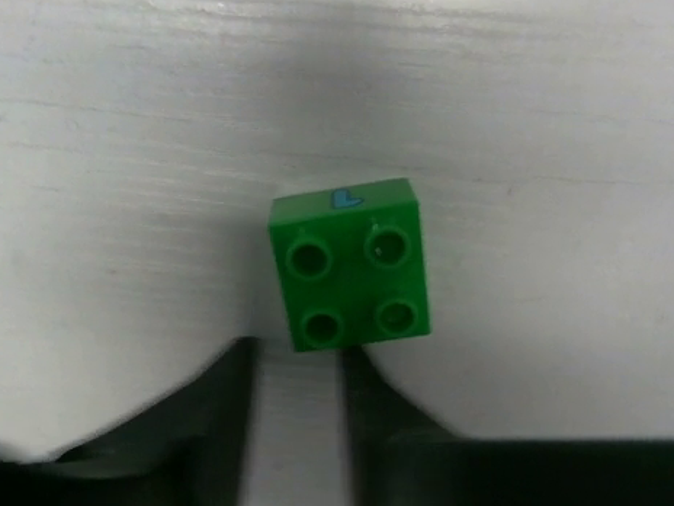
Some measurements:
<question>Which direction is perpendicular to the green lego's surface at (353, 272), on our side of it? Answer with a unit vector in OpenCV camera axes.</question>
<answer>(0.00, 0.33, -0.94)</answer>
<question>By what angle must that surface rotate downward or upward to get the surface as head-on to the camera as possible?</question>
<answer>Turn it upward by 21°.</answer>
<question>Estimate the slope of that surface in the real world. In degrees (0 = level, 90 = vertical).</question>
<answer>2°.</answer>
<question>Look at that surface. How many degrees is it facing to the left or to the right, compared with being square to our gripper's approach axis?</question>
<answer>To the left by 1°.</answer>
